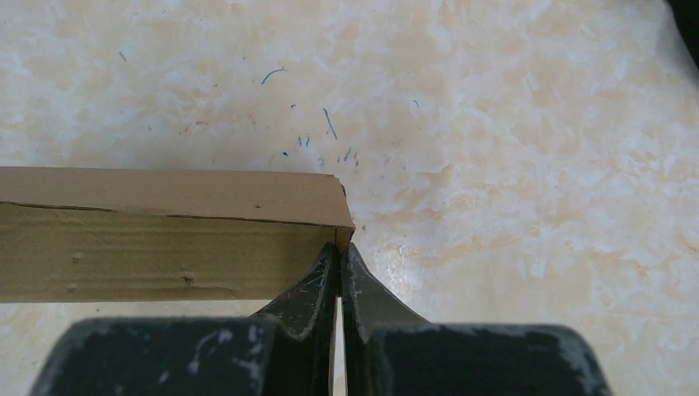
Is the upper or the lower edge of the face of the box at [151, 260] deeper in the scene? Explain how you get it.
Normal (right, down, forward): [0.08, 0.12, -0.99]
Result: Lower.

